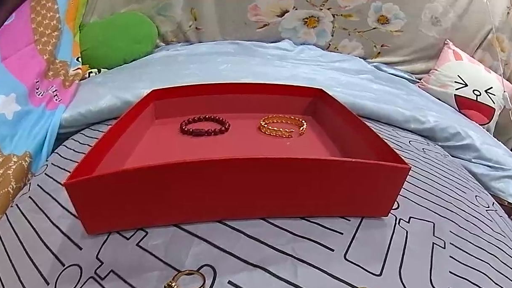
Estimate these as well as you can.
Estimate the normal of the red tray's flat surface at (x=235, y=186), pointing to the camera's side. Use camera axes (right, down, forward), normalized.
[0.08, 0.45, -0.89]
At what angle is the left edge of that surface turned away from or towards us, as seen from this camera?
towards by 2°
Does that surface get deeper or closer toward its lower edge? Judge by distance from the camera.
deeper
